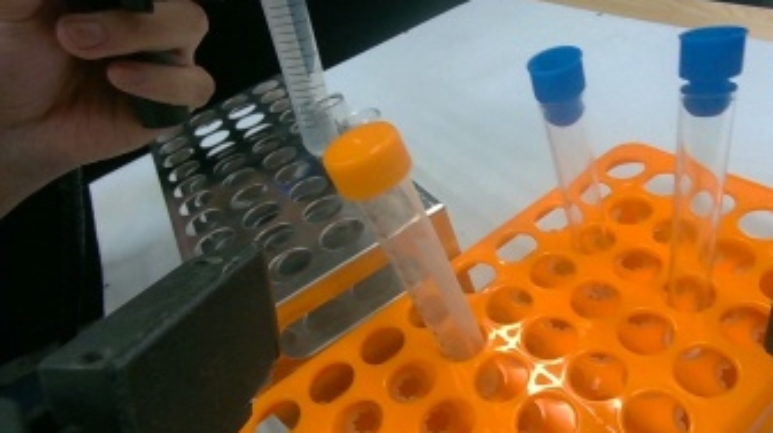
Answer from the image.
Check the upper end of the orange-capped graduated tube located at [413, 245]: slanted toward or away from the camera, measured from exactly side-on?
toward the camera
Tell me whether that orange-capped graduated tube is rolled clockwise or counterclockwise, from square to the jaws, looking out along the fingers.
counterclockwise
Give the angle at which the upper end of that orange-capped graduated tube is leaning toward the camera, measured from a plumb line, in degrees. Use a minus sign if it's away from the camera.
1
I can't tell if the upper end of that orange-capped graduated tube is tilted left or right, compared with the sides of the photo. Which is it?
left
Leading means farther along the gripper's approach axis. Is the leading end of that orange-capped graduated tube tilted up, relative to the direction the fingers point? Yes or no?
no
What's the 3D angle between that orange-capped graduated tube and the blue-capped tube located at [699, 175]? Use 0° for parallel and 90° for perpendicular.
11°
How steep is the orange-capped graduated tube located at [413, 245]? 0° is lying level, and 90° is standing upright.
87°
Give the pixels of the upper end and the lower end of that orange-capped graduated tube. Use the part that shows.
[351, 129] and [473, 356]
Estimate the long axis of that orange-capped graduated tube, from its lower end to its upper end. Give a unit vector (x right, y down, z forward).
x=-0.40, y=-0.73, z=-0.56
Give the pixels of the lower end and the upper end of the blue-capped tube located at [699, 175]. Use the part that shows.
[685, 310] and [714, 27]
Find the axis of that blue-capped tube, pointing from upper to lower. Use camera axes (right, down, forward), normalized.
x=0.26, y=0.84, z=0.47
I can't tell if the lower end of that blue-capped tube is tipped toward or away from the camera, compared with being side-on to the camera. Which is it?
away from the camera
